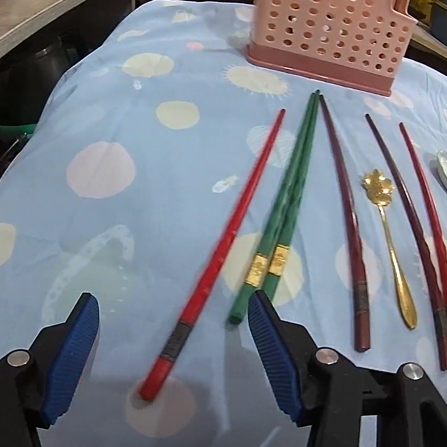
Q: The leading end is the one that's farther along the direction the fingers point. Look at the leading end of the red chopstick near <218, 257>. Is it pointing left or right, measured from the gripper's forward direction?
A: right
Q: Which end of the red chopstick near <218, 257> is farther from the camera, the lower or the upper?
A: upper
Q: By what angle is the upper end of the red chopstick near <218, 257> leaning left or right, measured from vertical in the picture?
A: right by 26°
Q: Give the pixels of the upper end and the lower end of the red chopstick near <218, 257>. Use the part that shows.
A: <283, 109> and <144, 399>
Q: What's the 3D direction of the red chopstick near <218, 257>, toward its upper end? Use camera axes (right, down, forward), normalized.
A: [0.35, -0.72, 0.59]
